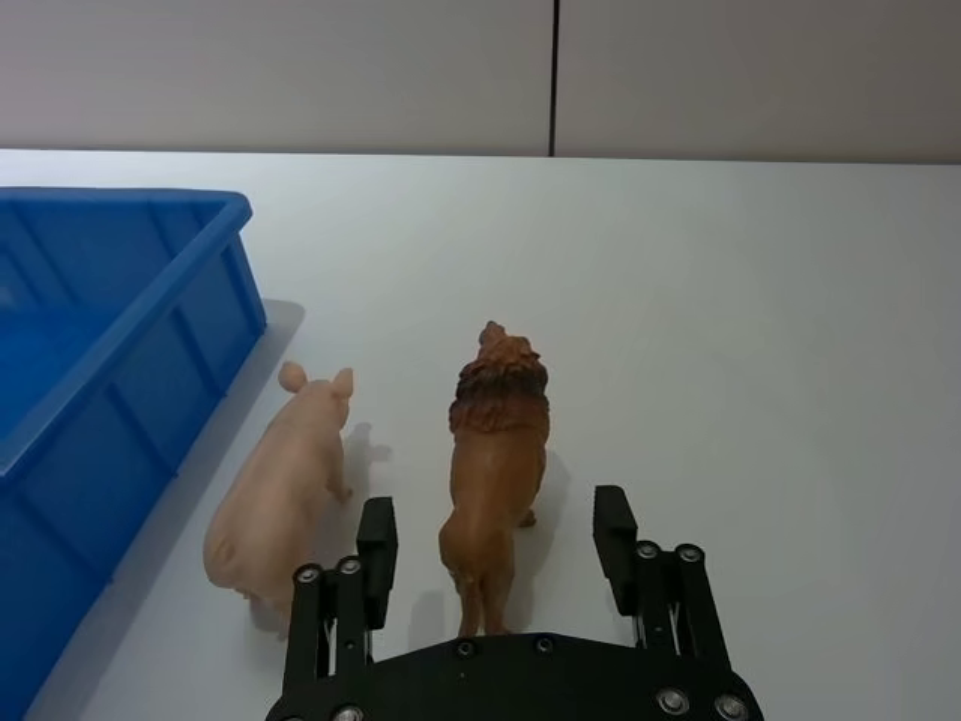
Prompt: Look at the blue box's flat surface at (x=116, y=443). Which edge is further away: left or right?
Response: the right edge

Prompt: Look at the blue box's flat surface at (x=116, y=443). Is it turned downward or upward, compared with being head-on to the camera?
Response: downward

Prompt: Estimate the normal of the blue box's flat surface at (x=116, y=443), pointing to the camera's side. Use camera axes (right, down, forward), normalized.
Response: [0.99, 0.11, -0.06]

